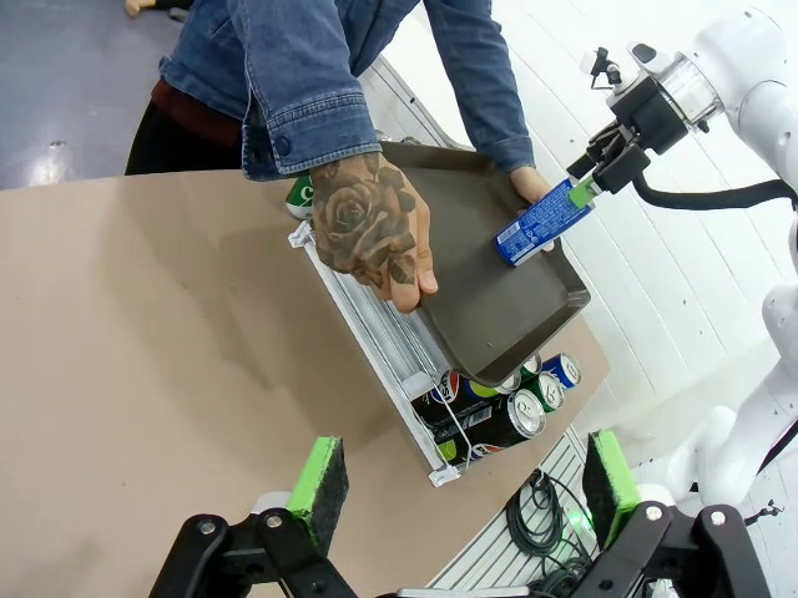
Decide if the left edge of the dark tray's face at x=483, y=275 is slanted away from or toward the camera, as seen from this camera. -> toward
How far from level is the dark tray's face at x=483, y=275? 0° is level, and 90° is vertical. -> 1 degree
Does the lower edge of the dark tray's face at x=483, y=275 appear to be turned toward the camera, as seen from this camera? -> yes
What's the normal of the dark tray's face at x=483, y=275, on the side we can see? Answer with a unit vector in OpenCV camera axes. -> (0.60, -0.49, -0.63)
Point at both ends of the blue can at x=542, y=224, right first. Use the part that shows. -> x=583, y=193 and x=501, y=254
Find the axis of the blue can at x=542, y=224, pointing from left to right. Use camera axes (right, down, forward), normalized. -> (0.62, -0.50, -0.60)
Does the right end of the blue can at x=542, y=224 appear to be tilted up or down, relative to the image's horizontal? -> up
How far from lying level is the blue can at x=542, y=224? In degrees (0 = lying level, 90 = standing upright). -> 87 degrees
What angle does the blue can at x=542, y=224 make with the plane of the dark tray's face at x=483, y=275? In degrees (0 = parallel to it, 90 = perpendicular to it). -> 88 degrees
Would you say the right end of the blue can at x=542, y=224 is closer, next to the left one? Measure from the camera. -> yes
